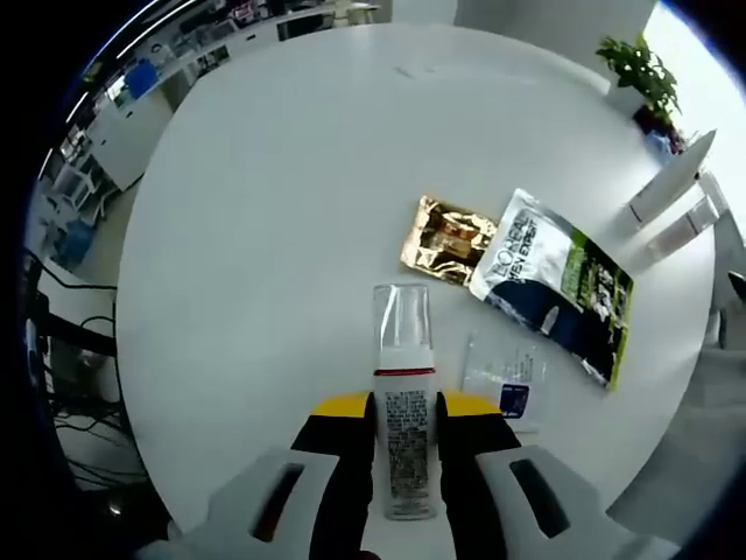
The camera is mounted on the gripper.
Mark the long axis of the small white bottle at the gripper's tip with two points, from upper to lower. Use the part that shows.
column 397, row 284 and column 412, row 519
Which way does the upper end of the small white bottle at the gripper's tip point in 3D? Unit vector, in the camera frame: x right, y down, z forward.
x=-0.03, y=-0.94, z=0.33
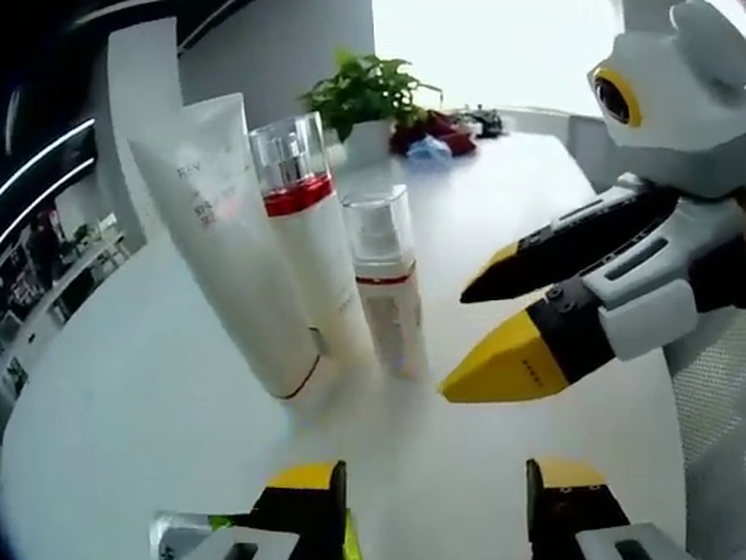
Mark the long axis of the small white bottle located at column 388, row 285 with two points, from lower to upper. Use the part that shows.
column 406, row 379 and column 372, row 190
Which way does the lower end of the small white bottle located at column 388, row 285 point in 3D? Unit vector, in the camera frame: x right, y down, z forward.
x=0.18, y=0.87, z=0.45
